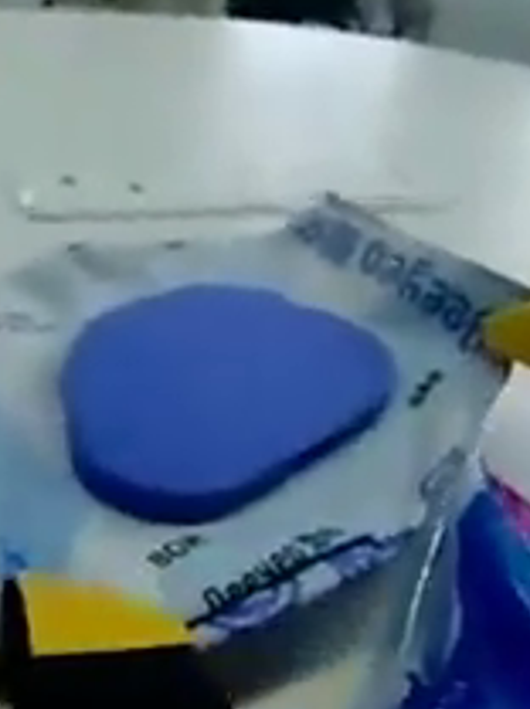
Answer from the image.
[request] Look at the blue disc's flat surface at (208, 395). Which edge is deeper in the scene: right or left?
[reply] the right edge
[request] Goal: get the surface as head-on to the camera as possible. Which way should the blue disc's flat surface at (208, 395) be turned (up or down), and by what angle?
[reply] turn it 52° down
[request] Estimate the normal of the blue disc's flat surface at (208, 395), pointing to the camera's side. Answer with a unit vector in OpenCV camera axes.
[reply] (0.29, -0.80, -0.52)
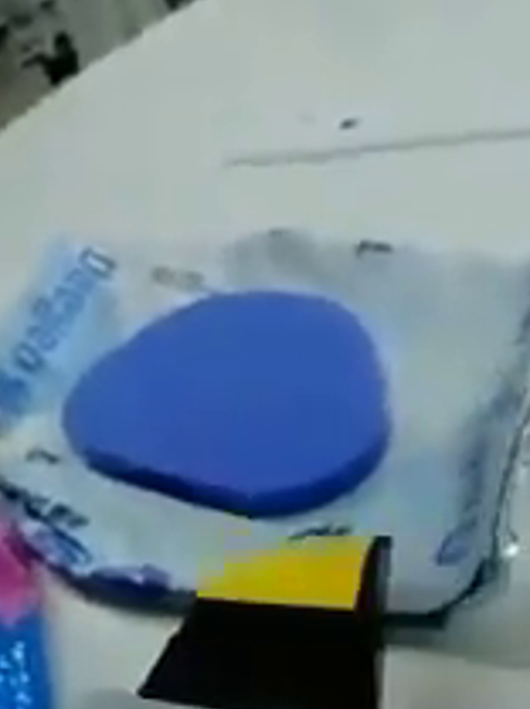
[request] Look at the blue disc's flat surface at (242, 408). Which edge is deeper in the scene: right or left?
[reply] the left edge
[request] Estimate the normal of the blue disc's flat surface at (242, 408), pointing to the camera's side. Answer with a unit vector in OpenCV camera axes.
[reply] (-0.42, -0.68, -0.60)
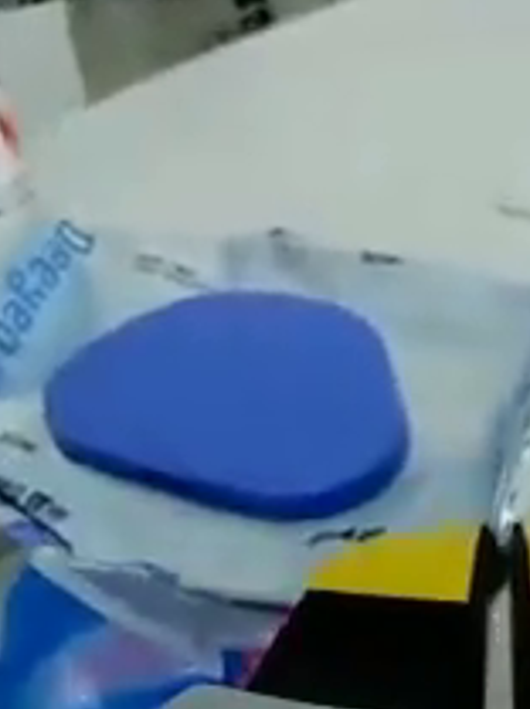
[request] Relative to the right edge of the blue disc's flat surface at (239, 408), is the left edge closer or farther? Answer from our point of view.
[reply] farther
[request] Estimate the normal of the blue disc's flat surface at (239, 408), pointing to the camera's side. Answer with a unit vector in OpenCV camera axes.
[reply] (-0.30, -0.73, -0.61)
